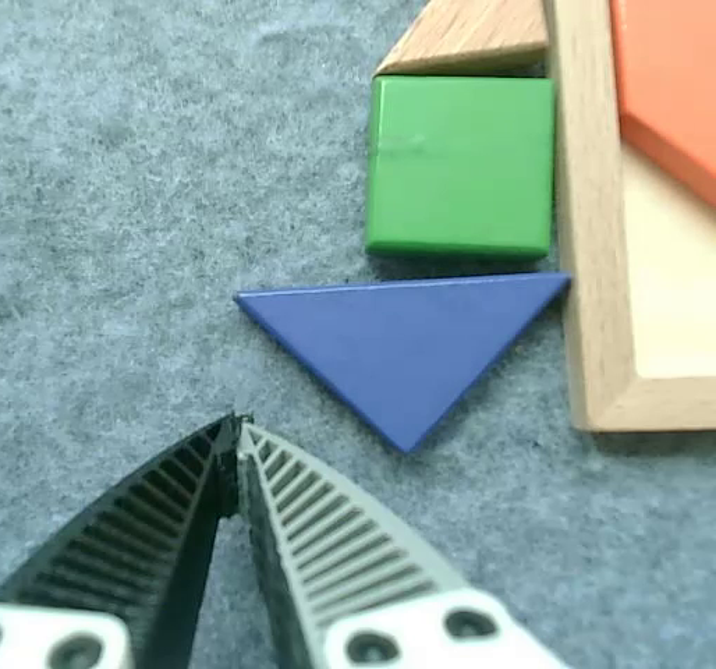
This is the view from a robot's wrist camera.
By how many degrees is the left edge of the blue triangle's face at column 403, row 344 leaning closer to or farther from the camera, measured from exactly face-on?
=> Closer by 7 degrees
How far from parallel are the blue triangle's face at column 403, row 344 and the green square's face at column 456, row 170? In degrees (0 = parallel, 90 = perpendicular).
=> 1 degree
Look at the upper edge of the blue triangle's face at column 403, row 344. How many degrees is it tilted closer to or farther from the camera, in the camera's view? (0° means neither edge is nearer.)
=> Farther by 2 degrees
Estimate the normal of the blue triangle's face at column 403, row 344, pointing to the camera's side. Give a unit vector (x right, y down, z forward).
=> x=0.05, y=-0.06, z=-1.00
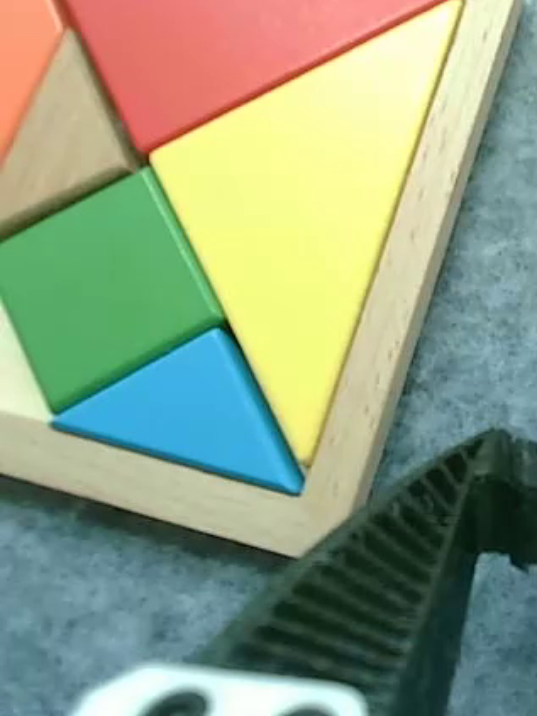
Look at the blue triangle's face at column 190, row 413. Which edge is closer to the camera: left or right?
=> Right
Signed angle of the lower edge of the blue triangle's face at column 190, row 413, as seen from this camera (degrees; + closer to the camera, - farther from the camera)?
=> 4
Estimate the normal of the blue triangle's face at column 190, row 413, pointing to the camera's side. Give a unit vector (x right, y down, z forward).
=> x=-0.35, y=-0.12, z=-0.93
